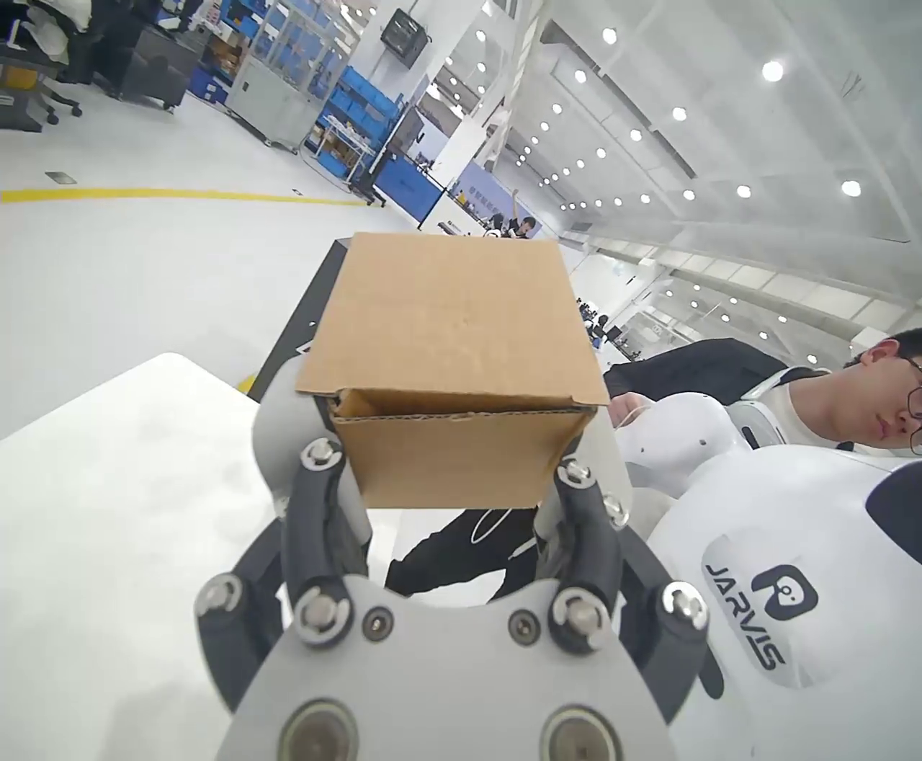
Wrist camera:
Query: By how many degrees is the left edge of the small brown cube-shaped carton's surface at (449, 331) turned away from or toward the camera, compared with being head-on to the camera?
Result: 5° toward the camera
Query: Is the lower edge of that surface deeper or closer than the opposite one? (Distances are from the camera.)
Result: Closer
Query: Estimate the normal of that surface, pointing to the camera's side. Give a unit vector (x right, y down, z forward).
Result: [0.09, -0.59, -0.80]
